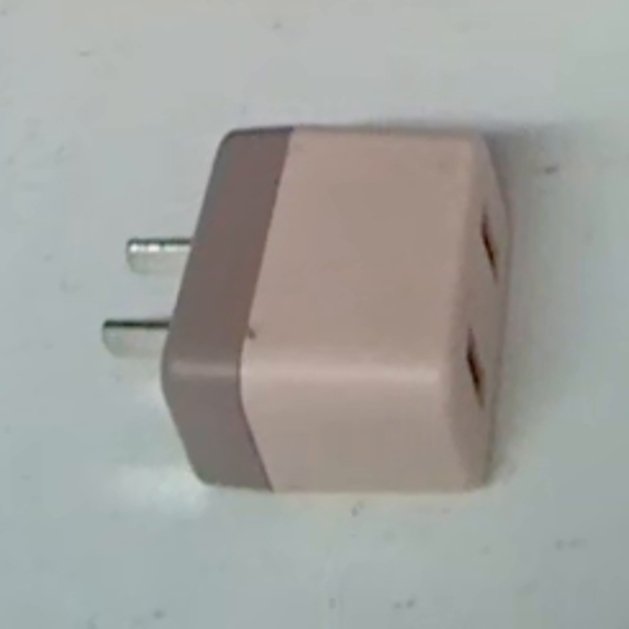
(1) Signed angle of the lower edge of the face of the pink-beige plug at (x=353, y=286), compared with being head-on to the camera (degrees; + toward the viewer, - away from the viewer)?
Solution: 36
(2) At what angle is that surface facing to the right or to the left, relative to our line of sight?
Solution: 16° left
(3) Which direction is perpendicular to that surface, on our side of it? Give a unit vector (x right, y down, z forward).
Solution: x=-0.24, y=-0.56, z=-0.79
